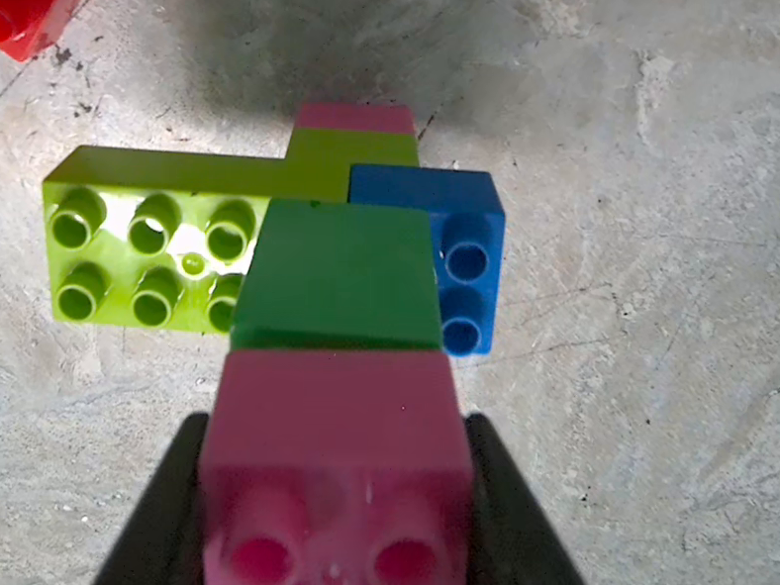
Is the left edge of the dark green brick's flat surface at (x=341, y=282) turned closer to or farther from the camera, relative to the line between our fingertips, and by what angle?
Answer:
Closer to the camera by 1 degree.
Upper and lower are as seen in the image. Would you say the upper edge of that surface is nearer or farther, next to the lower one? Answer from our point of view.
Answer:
Farther.
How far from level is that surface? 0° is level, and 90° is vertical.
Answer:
89 degrees.
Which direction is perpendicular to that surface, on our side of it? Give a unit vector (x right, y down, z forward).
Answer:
x=0.07, y=-0.85, z=-0.53
